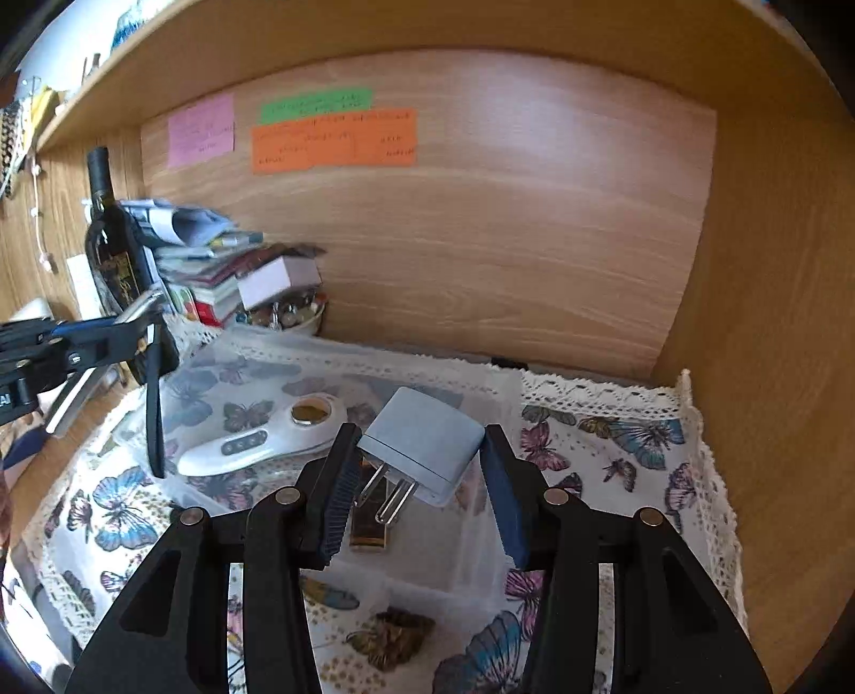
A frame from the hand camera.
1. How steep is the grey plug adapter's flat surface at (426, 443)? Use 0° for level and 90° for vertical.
14°.
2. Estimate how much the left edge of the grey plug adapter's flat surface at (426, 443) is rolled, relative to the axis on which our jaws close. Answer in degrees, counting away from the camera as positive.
-1
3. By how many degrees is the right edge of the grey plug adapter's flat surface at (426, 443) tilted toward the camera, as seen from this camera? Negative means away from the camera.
-2
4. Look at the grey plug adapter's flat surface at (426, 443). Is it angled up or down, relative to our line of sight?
Up.
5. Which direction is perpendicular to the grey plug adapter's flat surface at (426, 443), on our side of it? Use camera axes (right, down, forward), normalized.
x=0.04, y=-0.65, z=-0.76
